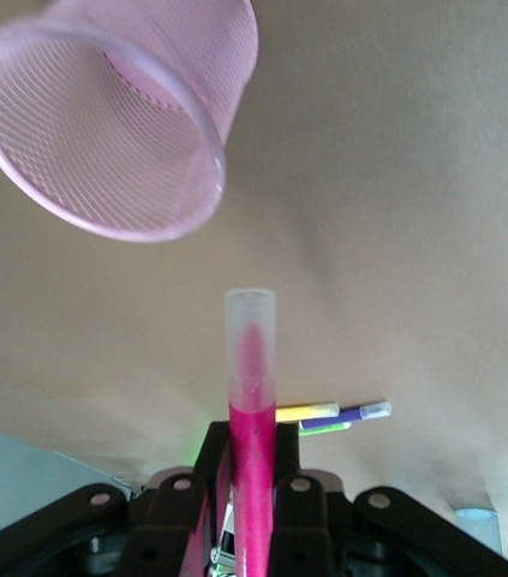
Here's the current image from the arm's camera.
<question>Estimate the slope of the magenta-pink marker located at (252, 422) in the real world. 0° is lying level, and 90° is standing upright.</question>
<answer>42°</answer>
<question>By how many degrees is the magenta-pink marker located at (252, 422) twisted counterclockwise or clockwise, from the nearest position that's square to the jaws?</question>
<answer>clockwise by 2°</answer>
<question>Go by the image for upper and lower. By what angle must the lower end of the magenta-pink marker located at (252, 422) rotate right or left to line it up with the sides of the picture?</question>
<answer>0°</answer>
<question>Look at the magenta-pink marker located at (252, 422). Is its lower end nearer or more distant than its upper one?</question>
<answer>more distant</answer>
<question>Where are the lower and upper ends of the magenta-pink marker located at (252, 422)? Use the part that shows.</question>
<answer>(253, 576) and (252, 288)</answer>
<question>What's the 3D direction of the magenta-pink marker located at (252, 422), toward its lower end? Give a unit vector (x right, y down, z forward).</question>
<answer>[0.00, 0.98, 0.20]</answer>
